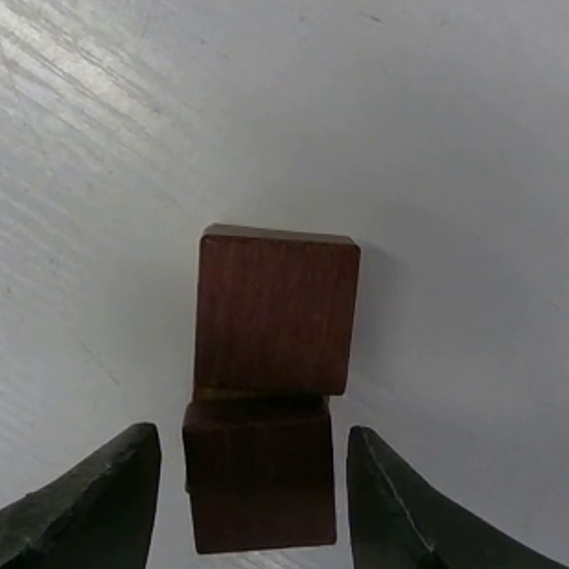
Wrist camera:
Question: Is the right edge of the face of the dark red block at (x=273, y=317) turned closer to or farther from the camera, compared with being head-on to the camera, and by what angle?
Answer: Farther by 1°.

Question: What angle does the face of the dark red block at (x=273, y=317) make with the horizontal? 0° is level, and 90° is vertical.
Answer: 3°.

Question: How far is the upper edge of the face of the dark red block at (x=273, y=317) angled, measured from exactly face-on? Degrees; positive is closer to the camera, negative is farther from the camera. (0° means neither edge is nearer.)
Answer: 11

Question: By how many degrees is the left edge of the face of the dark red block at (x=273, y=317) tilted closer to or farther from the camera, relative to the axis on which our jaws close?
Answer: Closer by 2°.

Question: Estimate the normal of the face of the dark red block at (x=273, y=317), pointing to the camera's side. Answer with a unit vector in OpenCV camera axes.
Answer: x=0.03, y=0.15, z=-0.99

